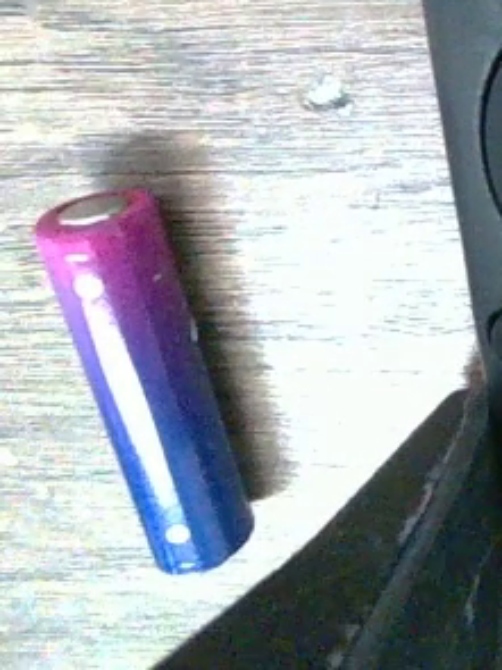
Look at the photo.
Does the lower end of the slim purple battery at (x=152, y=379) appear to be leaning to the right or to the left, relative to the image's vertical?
To the right.

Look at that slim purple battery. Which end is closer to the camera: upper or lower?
The upper end.

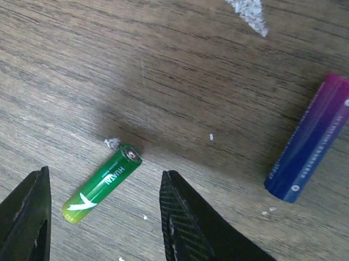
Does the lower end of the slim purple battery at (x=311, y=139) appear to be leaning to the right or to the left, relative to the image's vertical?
To the left.

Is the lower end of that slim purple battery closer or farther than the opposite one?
Farther.

